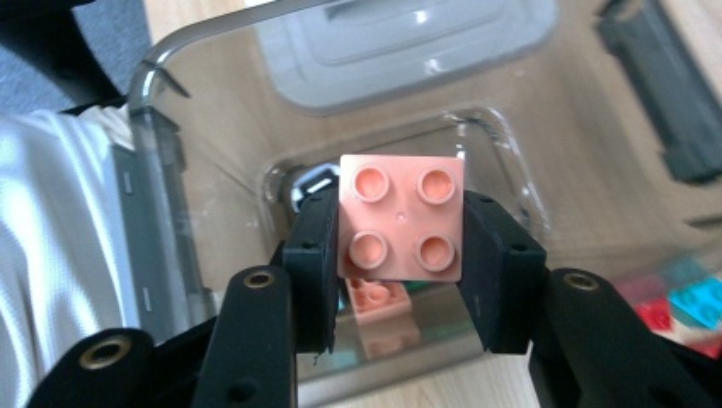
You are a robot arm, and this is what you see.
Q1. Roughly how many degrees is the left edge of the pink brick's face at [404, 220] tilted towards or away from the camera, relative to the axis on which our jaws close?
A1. Away by 3°

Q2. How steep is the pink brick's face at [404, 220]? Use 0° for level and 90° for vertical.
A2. 10°

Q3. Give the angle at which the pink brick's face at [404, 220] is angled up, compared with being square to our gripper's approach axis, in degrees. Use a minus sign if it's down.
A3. 20

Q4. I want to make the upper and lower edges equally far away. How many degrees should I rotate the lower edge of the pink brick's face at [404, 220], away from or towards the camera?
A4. 0°

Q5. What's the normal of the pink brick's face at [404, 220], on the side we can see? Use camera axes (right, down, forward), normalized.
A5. (-0.05, -0.04, -1.00)

